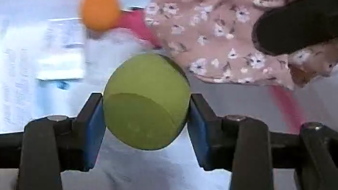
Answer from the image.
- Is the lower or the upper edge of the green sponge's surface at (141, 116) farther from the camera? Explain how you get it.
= Normal (right, down, forward): x=-0.18, y=0.43, z=-0.88
Result: Lower
